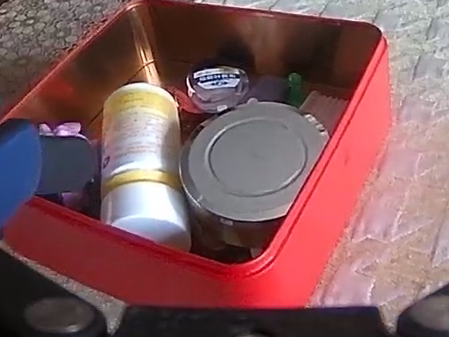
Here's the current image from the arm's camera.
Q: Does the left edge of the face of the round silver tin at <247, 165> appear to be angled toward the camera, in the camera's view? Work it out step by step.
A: Normal (right, down, forward): x=-0.16, y=-0.59, z=-0.79
Result: No.
